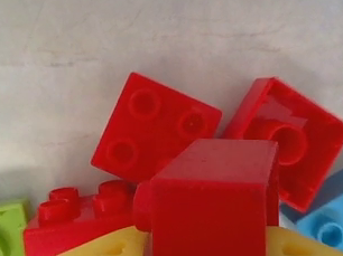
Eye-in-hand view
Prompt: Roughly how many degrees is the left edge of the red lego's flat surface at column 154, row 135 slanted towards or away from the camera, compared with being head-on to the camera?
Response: 0°

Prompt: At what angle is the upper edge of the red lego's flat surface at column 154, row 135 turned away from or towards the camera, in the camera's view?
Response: towards the camera by 6°

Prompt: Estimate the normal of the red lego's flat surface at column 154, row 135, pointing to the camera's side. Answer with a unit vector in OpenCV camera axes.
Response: [0.04, 0.09, -0.99]

